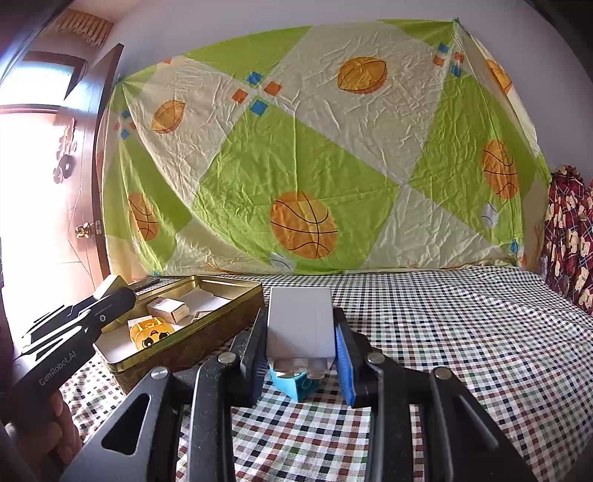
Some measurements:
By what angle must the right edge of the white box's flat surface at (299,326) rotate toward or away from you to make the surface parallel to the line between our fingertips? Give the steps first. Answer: Normal (right, down, forward): (-0.03, -0.66, -0.75)
Line between the fingertips: (1.00, 0.00, -0.01)
Result: turn it away from me by 1°
